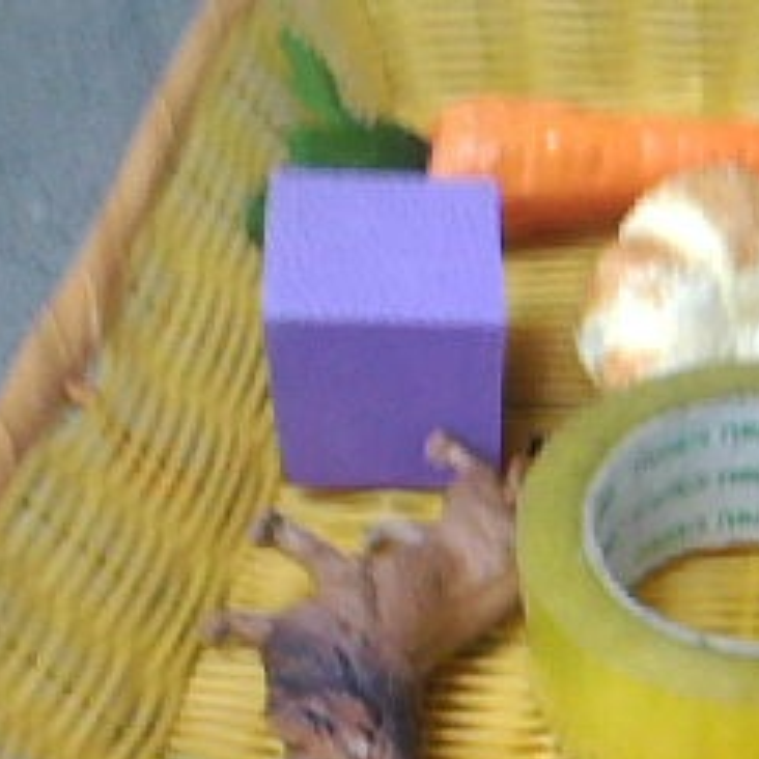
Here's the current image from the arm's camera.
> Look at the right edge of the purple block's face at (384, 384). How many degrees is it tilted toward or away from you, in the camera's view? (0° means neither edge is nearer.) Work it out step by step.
Normal (right, down, forward): x=-0.05, y=0.60, z=-0.80
Result: toward by 3°
